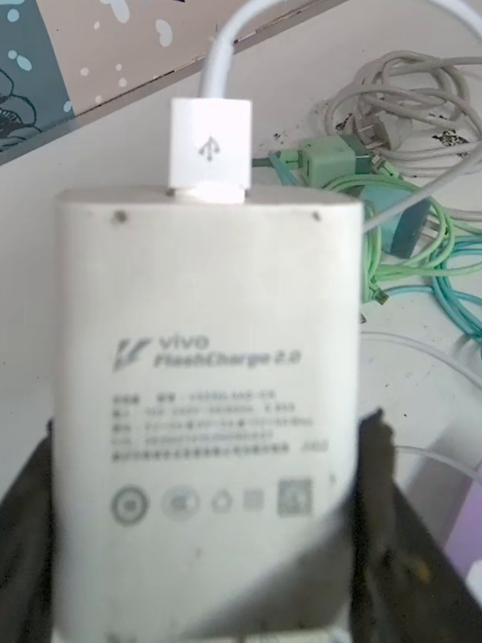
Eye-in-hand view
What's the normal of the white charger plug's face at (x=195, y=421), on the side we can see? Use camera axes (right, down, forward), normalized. [0.17, 0.29, -0.94]
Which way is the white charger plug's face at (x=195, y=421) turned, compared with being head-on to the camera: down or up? Down
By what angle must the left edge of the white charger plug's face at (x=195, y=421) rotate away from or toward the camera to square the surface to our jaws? Turn it away from the camera by 5 deg
